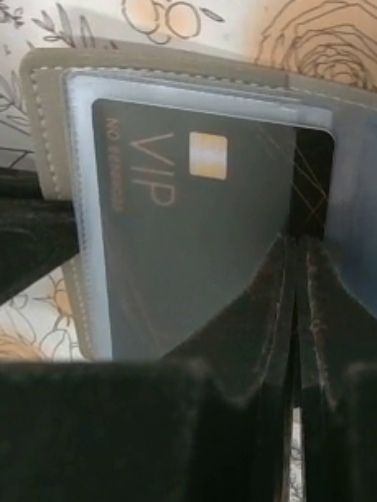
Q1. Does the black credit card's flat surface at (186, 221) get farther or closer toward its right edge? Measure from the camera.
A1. closer

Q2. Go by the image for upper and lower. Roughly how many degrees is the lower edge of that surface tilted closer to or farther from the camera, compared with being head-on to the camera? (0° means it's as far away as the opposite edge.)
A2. farther by 36 deg

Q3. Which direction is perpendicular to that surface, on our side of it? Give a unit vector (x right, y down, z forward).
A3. x=-0.29, y=0.59, z=-0.75

